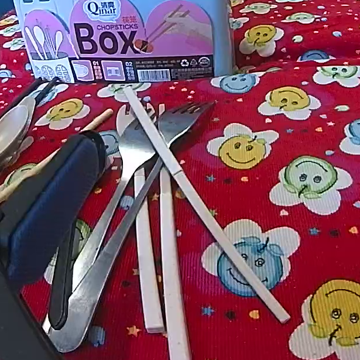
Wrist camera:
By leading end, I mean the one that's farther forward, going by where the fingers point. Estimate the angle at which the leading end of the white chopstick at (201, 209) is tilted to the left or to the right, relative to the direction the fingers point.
Left by 32 deg.

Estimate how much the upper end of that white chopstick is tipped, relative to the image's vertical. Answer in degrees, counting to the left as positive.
34

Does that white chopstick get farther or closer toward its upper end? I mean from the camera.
Farther.

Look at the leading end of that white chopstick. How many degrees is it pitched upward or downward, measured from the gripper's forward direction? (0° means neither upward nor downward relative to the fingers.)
Up by 11 deg.

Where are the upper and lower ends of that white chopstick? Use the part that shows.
(126, 87) and (286, 321)

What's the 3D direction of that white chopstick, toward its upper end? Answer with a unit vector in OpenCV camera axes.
x=-0.40, y=-0.65, z=0.64

